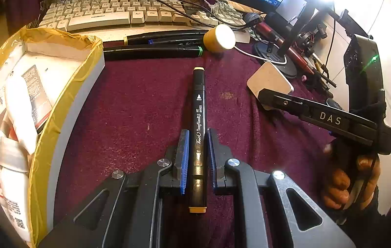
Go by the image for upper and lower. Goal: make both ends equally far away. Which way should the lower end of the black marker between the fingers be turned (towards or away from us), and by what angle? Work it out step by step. Ends: lower (197,212); upper (199,67)
Axis, upper to lower (right, down, forward): (-0.03, 0.86, -0.51)
Result: Turn it away from us by 31 deg
